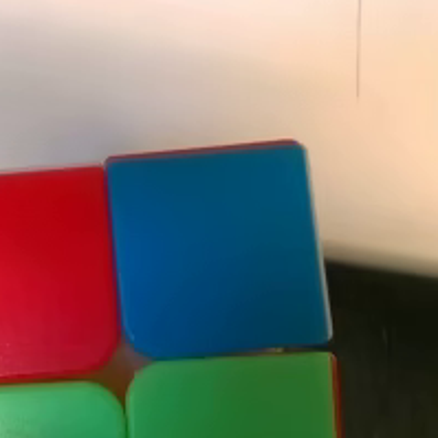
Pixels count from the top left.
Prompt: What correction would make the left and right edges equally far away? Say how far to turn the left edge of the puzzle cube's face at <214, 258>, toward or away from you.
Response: turn it away from me by 6°

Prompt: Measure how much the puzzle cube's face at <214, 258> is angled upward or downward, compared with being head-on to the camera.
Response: up by 9°

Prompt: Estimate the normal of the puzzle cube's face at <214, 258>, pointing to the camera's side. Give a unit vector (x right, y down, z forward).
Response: [0.10, -0.21, -0.97]

